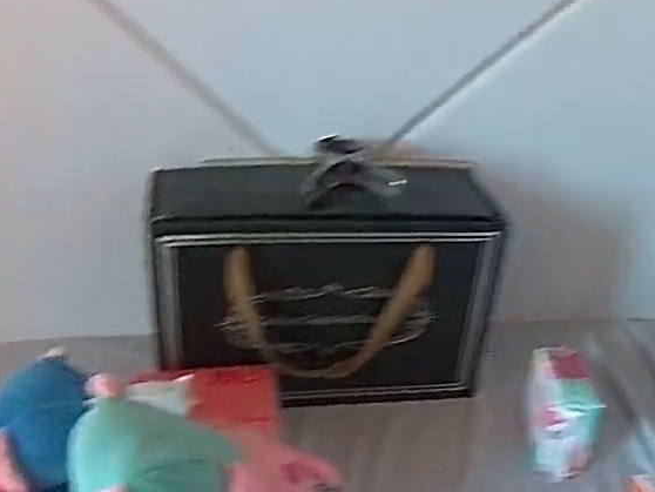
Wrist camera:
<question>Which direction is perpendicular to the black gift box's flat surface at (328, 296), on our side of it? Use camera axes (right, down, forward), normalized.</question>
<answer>(0.10, 0.46, -0.88)</answer>
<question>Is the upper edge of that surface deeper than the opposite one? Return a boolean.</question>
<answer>false</answer>
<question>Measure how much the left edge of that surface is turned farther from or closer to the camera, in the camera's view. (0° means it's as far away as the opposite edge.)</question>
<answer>7° closer to the camera</answer>
